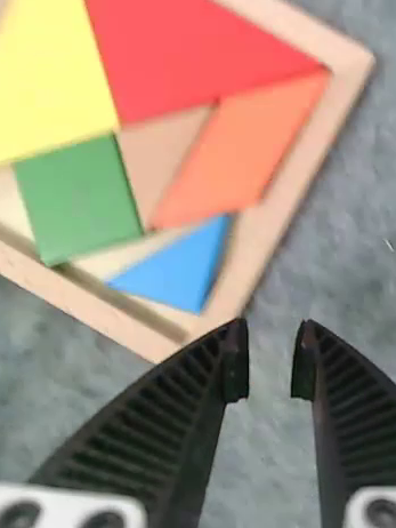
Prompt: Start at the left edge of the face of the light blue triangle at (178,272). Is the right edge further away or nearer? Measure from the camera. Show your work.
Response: Normal (right, down, forward): x=-0.29, y=0.03, z=-0.96
Result: nearer

